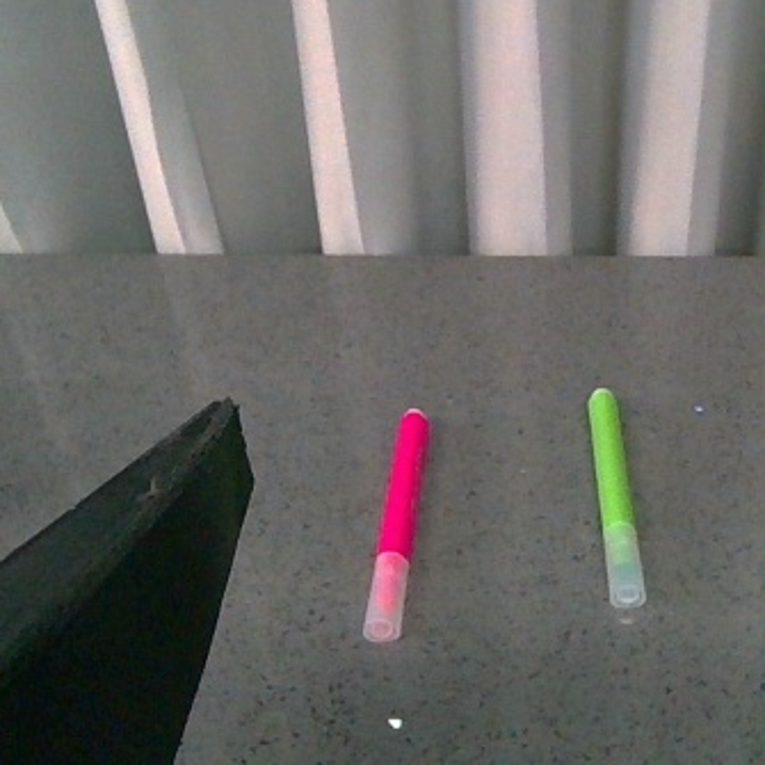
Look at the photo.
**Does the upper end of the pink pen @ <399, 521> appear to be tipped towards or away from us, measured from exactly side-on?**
Away

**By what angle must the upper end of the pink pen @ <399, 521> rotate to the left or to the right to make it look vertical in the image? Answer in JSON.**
{"turn": "left", "degrees": 10}

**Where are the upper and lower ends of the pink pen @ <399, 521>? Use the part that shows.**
<418, 410> and <378, 641>

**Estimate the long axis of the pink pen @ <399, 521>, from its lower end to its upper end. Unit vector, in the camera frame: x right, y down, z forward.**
(0.14, -0.65, 0.75)

